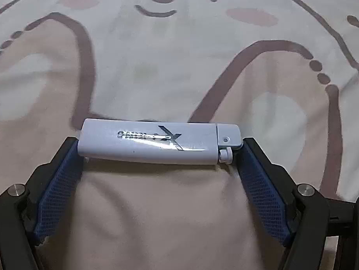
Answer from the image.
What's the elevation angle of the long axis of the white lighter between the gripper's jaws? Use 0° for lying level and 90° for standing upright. 1°.
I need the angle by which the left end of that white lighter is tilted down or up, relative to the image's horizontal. 3° up.
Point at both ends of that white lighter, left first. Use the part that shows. (x=78, y=137) and (x=242, y=145)
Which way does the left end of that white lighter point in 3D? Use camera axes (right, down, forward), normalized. x=-1.00, y=-0.04, z=0.00
